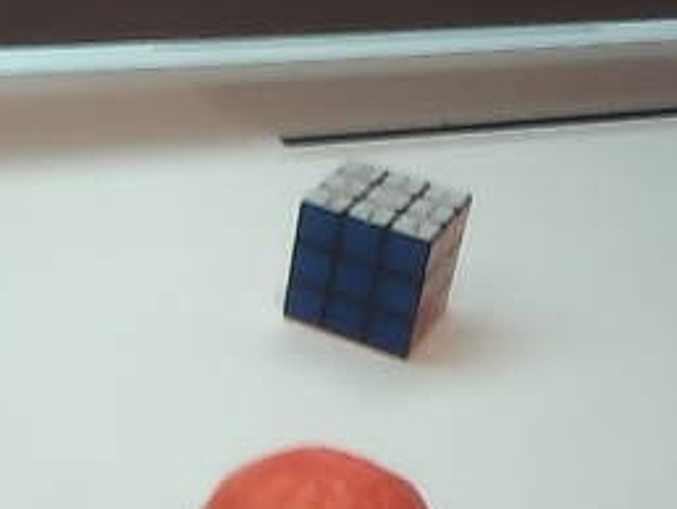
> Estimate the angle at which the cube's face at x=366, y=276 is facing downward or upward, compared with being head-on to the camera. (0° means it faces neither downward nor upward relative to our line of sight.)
down by 25°
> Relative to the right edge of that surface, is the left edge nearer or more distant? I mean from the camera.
more distant
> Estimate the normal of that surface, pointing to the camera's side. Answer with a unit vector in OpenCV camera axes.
(-0.37, 0.39, -0.84)
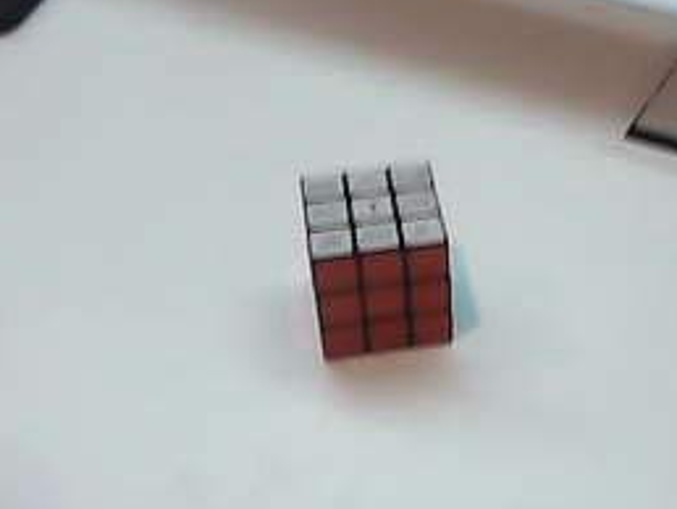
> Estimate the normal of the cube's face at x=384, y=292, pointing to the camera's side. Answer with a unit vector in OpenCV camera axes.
(0.12, 0.63, -0.77)
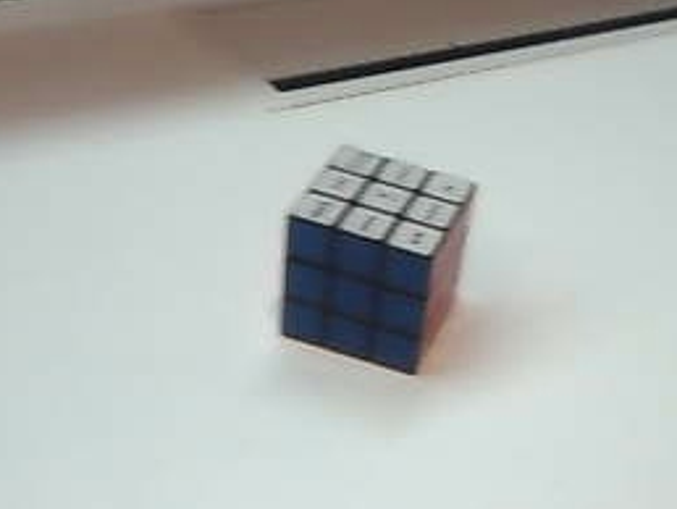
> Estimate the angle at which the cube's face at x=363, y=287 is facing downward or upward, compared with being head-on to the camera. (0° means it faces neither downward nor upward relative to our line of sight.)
down by 35°
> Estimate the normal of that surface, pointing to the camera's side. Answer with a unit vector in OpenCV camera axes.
(-0.37, 0.51, -0.78)
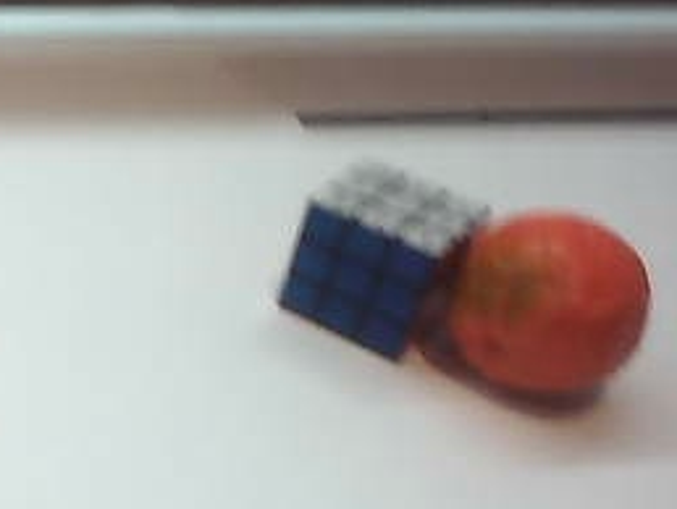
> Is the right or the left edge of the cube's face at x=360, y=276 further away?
left
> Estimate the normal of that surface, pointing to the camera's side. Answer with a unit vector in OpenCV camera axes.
(-0.44, 0.38, -0.81)
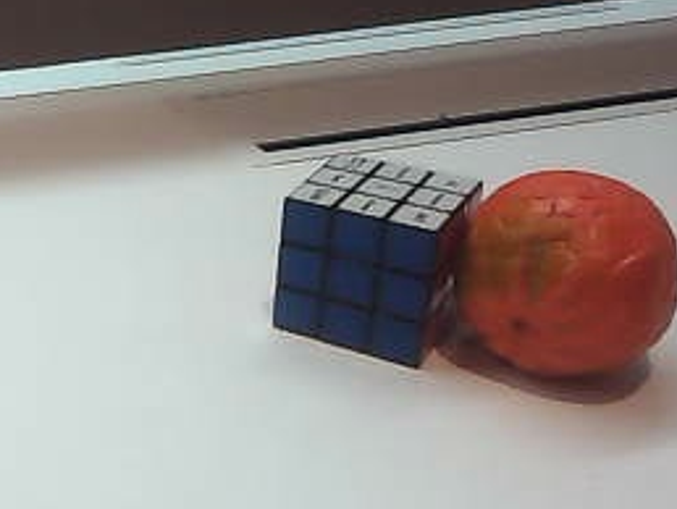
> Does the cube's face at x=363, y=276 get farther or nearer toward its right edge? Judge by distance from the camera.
nearer
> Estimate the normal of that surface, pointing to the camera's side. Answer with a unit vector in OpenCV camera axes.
(-0.35, 0.38, -0.86)
